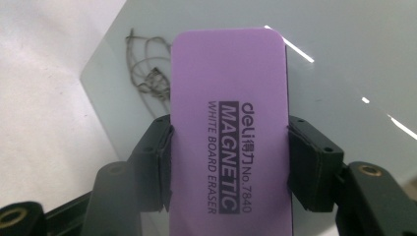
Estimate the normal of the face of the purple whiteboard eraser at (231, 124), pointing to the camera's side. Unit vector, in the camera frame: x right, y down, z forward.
[-0.08, -0.12, -0.99]
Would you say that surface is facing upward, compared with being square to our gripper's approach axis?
Yes.
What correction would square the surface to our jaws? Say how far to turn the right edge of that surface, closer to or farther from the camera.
Turn it 5° farther from the camera.
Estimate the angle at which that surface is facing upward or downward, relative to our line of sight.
5° up.
